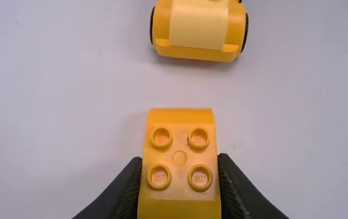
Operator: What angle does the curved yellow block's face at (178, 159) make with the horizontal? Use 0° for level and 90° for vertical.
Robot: 2°
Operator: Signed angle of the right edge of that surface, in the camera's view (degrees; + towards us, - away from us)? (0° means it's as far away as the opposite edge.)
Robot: 2
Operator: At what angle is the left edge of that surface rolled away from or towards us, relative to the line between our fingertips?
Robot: 1° away from us
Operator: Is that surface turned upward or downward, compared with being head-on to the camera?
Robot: upward
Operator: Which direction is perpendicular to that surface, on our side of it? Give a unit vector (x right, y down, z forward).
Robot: [-0.05, -0.47, -0.88]
